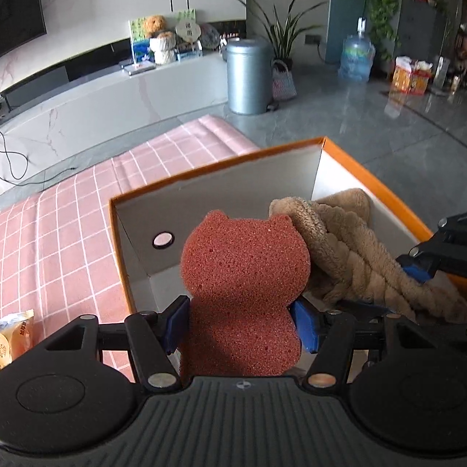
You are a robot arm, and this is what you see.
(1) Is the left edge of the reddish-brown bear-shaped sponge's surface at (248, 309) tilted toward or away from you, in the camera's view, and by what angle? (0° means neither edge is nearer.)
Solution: 2° away
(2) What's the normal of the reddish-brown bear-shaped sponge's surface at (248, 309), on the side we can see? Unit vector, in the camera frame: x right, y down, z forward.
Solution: x=-0.09, y=-0.12, z=-0.99
